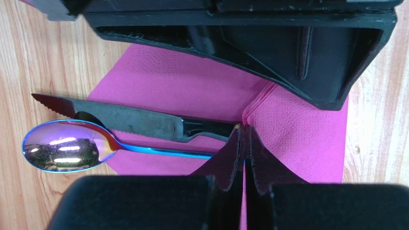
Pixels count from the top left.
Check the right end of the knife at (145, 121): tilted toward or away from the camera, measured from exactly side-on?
Toward.
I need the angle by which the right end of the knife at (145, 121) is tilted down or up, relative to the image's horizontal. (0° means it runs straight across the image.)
11 degrees down.
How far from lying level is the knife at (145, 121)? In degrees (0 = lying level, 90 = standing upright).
1 degree.
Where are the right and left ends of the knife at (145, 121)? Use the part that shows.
(233, 137) and (30, 99)
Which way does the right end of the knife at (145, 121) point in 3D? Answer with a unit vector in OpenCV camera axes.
x=0.96, y=0.18, z=-0.22
